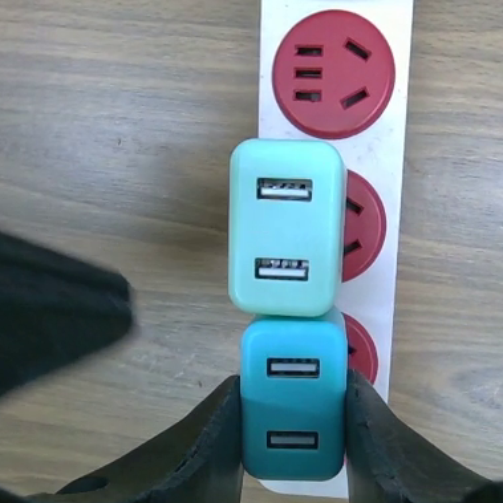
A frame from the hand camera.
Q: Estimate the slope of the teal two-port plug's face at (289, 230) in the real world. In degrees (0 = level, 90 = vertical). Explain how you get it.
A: Normal (right, down, forward): [-0.19, 0.03, -0.98]
Up: [-0.23, 0.06, -0.97]
Result: 3°
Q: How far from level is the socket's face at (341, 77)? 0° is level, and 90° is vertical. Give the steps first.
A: Normal (right, down, forward): [-0.21, 0.10, -0.97]
Up: [-0.23, 0.06, -0.97]
Result: 2°
